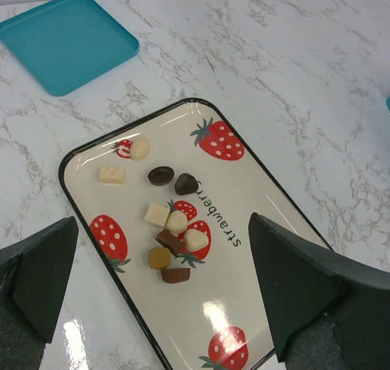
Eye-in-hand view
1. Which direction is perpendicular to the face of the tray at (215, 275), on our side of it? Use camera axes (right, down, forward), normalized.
[0.21, -0.40, -0.89]
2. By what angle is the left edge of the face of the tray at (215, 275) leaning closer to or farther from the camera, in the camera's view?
16° closer to the camera
